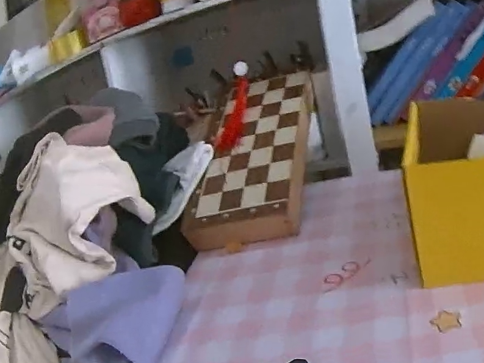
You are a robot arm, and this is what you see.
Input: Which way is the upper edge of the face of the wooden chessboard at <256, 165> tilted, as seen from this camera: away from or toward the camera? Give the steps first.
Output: Normal (right, down, forward): x=-0.39, y=-0.64, z=-0.66
Result: away
